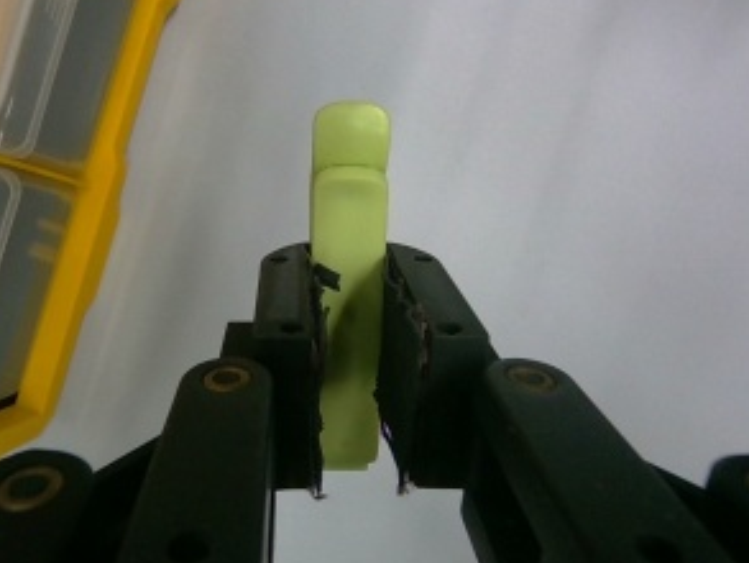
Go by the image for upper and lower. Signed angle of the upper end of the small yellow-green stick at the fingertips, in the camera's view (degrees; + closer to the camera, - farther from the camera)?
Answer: 22
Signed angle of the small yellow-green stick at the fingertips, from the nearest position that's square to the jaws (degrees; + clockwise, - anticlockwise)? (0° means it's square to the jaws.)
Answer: -2
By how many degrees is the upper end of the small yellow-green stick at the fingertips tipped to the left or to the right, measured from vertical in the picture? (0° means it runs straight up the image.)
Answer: 0 degrees
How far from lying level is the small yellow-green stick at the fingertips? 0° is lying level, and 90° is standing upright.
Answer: 17 degrees
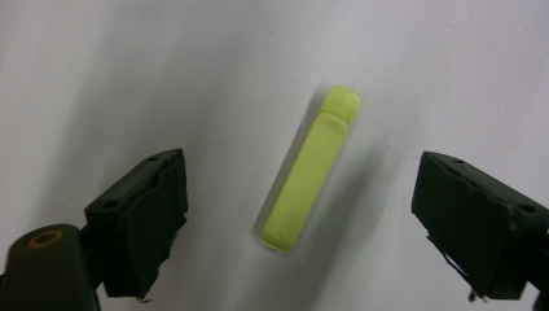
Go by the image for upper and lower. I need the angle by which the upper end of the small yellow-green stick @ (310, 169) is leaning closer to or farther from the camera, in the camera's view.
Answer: closer by 4 degrees
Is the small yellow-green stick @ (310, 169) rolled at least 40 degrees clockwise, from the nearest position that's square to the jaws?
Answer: no
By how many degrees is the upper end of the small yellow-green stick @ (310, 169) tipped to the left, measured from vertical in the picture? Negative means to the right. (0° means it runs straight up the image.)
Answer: -26
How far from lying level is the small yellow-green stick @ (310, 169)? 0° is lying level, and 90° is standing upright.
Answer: 1 degree
